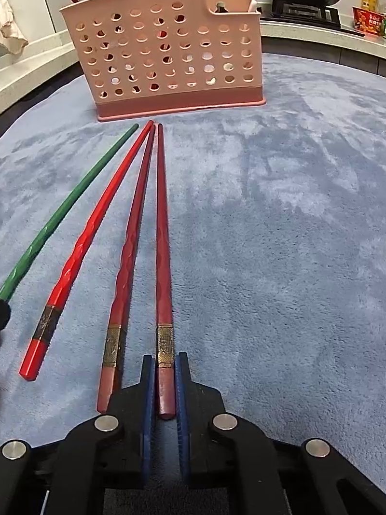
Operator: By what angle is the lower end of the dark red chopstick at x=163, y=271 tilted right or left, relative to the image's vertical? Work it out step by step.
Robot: Ends: lower x=167, y=419; upper x=160, y=124
Result: right by 1°
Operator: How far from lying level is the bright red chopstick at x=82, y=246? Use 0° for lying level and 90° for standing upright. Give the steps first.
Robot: Ends: lower x=26, y=379; upper x=151, y=120
Axis, upper to lower (right, down, forward): x=-0.17, y=0.77, z=-0.62
Up: x=-0.11, y=-0.63, z=-0.77
Result: 0°
